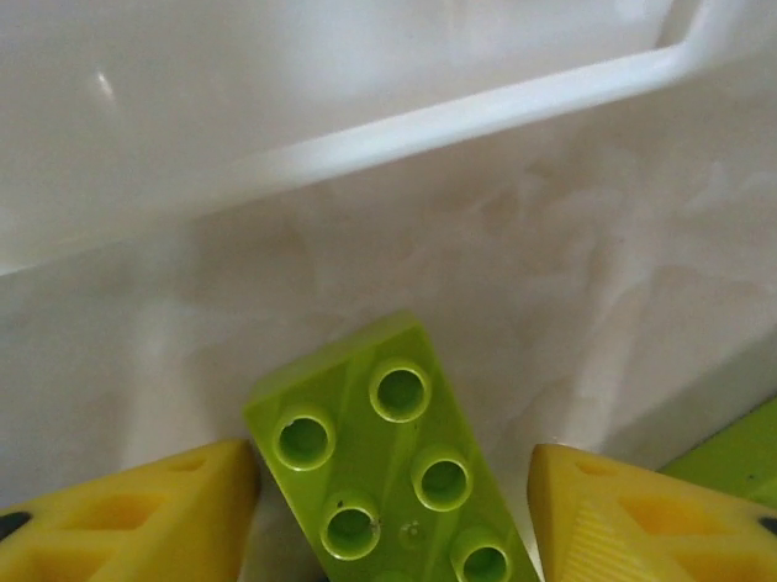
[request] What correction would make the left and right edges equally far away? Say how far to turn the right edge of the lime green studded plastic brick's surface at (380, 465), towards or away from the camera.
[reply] turn it 6° towards the camera
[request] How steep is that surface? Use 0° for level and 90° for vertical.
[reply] 1°
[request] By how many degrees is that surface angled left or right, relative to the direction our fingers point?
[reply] 7° right
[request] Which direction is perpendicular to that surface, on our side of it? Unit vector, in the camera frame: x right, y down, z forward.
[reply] [0.11, 0.07, -0.99]
